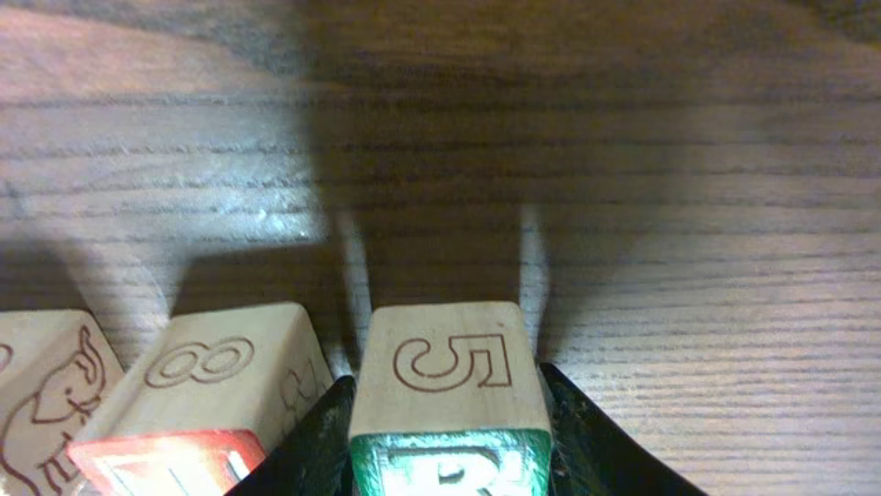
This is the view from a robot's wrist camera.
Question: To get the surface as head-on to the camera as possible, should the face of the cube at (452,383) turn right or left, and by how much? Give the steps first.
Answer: Normal (right, down, forward): x=-0.03, y=-0.76, z=-0.65
Result: turn it 1° right

